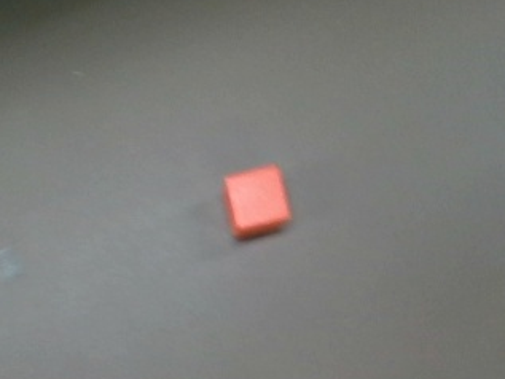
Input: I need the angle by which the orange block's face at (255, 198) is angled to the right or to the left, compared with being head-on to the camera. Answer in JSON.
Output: {"direction": "right", "degrees": 8}
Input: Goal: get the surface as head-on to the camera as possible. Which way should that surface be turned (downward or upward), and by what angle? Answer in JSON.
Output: {"turn": "down", "degrees": 12}
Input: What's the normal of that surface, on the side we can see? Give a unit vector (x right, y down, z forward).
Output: (0.13, -0.22, -0.97)
